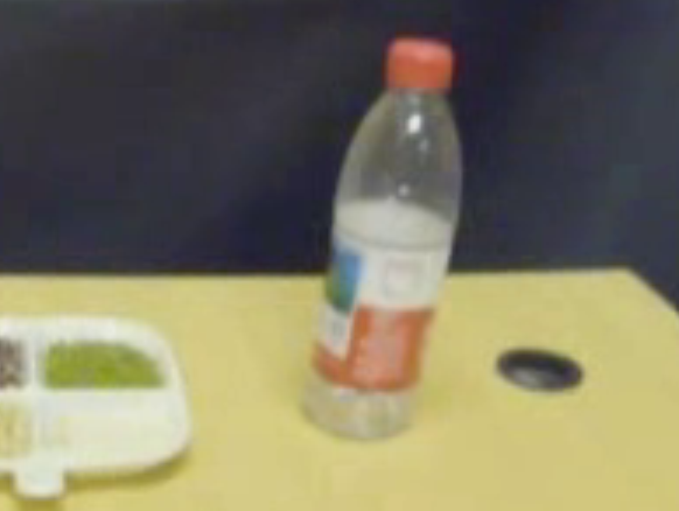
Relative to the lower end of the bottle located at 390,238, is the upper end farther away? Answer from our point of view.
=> No
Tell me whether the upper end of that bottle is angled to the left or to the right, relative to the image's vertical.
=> Right
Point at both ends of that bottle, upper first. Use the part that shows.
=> 420,38 and 352,436
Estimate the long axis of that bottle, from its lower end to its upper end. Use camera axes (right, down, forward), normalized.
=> [0.13, -0.95, -0.29]
